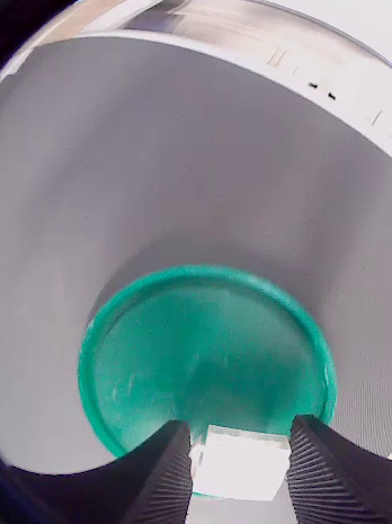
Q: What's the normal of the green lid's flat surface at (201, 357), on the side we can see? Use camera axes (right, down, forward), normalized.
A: (-0.01, -0.06, -1.00)
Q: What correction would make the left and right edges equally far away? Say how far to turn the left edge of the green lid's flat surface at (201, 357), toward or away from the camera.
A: 0 degrees
